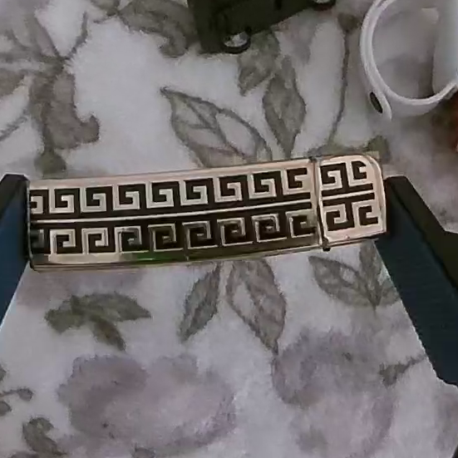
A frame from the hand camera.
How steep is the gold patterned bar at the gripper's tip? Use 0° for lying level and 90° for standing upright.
3 degrees

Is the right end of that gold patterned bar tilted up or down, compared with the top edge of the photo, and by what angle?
up by 5 degrees

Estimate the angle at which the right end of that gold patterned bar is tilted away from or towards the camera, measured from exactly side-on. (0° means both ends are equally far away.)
0 degrees

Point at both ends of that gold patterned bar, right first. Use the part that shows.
(384, 193) and (27, 226)

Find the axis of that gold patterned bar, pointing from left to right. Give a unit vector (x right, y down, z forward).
[0.99, -0.10, 0.04]

